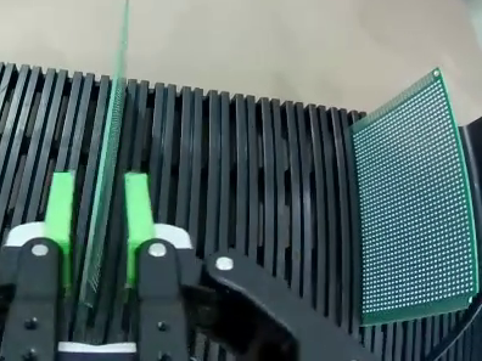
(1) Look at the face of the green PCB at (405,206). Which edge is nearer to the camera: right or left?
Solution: right
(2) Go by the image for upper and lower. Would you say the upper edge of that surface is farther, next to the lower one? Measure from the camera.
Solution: yes
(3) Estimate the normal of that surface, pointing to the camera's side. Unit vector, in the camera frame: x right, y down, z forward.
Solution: (-0.85, -0.21, -0.47)
